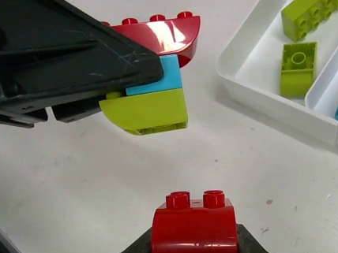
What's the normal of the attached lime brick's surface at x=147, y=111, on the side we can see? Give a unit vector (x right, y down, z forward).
x=-0.03, y=0.25, z=-0.97
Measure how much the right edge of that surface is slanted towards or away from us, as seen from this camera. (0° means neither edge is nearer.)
6° towards
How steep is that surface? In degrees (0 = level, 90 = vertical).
48°
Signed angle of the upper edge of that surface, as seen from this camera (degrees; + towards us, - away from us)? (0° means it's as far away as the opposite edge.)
12
